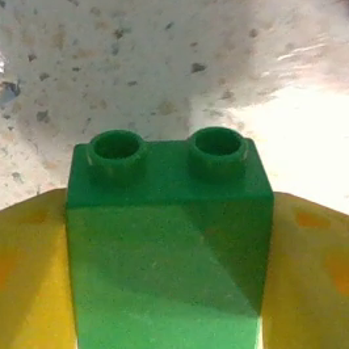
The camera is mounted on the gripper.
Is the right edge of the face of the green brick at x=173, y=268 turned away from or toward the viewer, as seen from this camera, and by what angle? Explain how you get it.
Normal (right, down, forward): x=0.08, y=0.59, z=-0.81
Result: 7 degrees away
